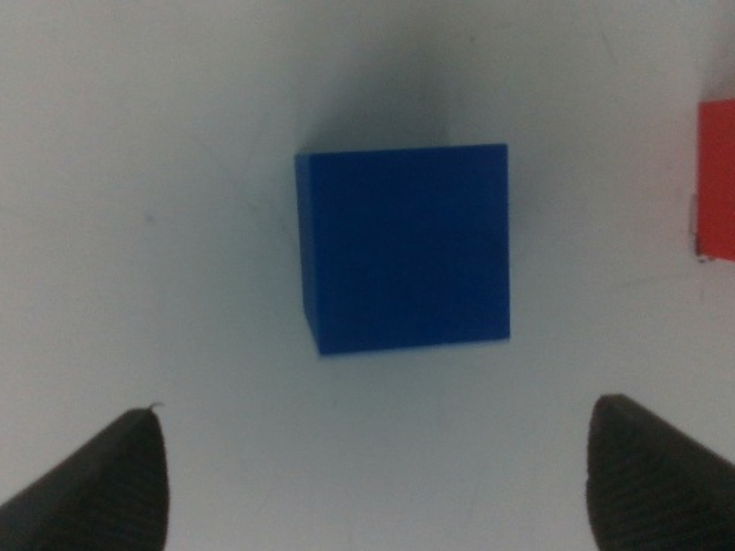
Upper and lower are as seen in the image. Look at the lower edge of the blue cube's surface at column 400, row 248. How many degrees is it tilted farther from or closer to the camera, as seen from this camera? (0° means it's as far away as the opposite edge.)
farther by 8°
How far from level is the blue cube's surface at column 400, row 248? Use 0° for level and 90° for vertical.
1°
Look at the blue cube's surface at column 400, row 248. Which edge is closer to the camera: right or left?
left
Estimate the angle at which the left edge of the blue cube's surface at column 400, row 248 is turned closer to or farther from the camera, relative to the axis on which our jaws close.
closer by 8°
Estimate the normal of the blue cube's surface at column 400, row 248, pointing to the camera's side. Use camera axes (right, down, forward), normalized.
(0.16, 0.17, -0.97)
